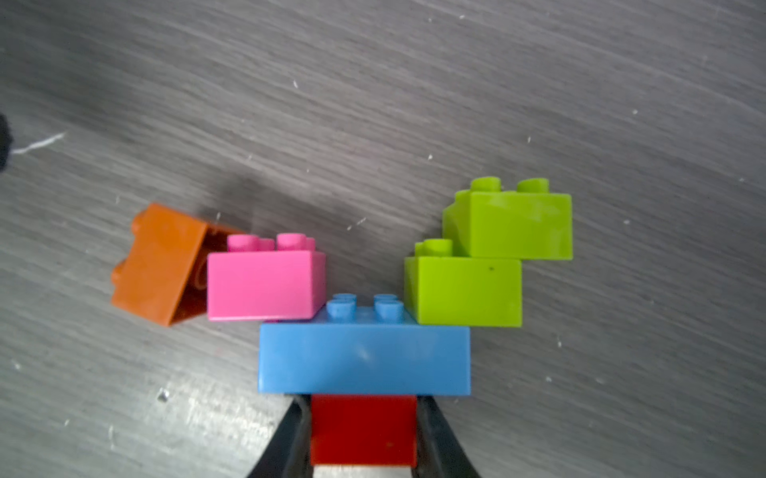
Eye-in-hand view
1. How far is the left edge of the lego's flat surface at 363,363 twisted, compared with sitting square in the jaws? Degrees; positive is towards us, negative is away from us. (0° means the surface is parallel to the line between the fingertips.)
0
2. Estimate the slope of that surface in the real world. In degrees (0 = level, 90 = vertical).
1°
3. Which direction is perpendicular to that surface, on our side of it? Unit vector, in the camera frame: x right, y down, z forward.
x=0.03, y=-0.06, z=-1.00
